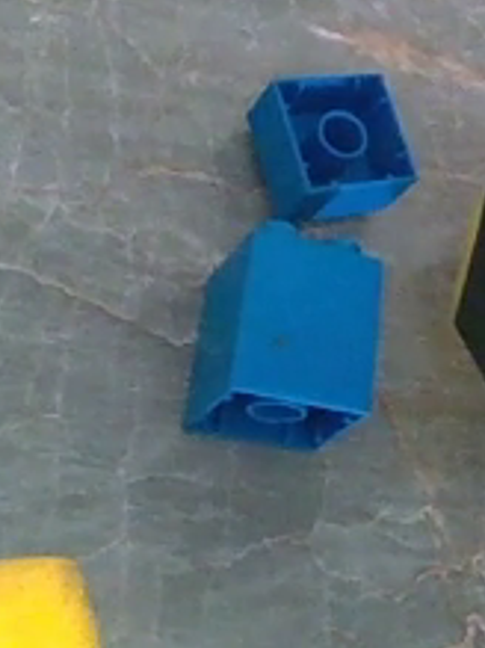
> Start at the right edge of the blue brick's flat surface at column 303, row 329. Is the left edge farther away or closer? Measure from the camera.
Closer
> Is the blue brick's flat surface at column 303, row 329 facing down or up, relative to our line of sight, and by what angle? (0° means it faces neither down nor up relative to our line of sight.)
Up by 21 deg
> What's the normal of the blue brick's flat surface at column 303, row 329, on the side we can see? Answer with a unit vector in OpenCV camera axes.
(0.34, -0.33, -0.88)
